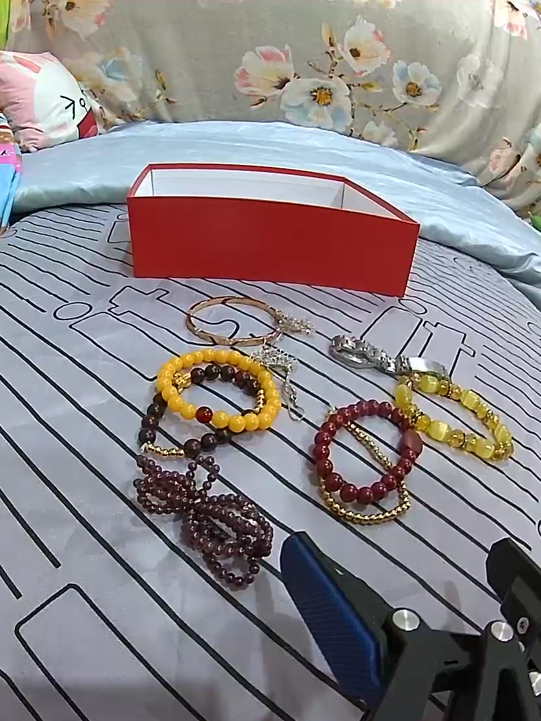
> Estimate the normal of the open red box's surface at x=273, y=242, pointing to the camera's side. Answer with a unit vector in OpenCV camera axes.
x=0.13, y=0.60, z=-0.79
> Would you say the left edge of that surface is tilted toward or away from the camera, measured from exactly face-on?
toward
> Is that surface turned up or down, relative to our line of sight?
down
